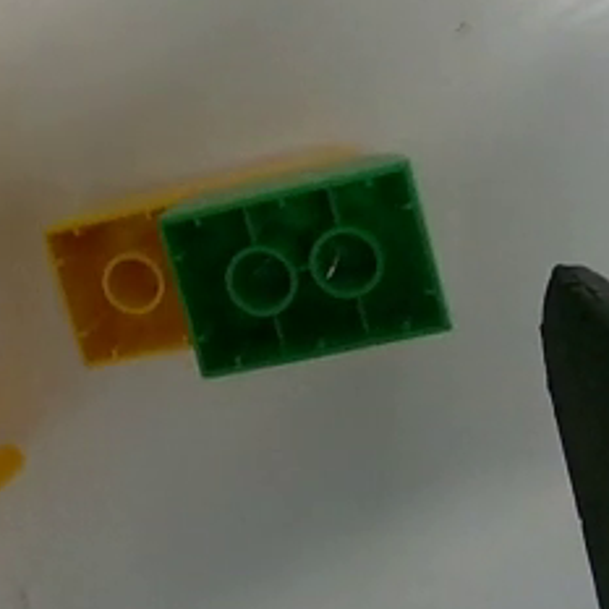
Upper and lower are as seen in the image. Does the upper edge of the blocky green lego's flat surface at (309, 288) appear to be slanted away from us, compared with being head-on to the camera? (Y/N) N
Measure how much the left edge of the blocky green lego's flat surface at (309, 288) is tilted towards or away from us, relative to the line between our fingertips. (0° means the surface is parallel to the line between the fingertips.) 7° away
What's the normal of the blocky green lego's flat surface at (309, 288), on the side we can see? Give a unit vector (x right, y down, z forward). [-0.13, 0.36, -0.92]
